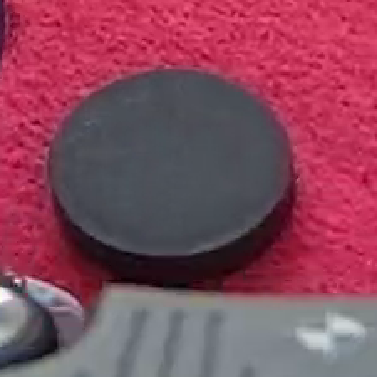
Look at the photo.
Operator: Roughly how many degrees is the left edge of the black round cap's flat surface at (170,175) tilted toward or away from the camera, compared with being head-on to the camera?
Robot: 8 degrees away from the camera.
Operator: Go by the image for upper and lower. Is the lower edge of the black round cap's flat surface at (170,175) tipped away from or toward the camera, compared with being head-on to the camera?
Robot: Toward the camera.
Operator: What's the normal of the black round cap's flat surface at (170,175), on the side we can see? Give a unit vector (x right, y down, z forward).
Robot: [-0.10, -0.58, -0.81]
